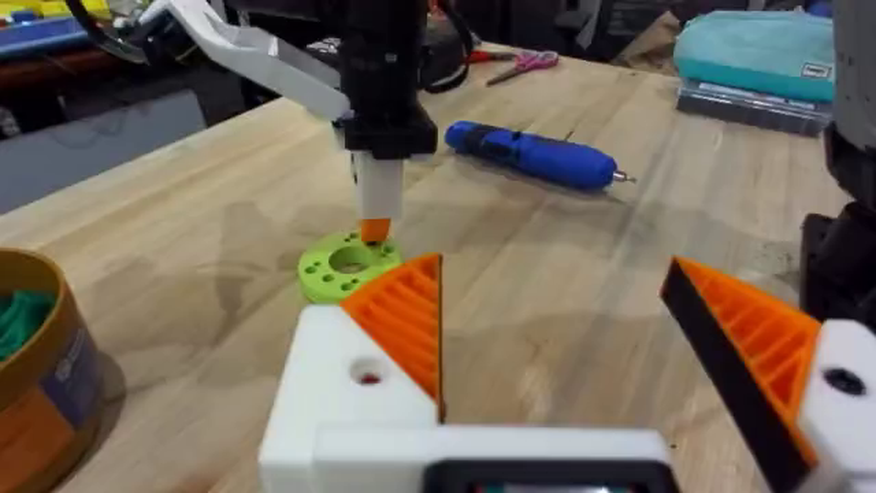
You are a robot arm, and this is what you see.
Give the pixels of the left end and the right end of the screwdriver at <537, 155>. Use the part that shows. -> <446, 130> and <634, 181>
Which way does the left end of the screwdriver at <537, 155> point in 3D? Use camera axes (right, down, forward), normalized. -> (-0.84, -0.33, 0.44)
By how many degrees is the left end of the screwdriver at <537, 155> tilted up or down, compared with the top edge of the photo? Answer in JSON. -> {"direction": "up", "degrees": 15}
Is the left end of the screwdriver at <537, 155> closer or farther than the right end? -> farther
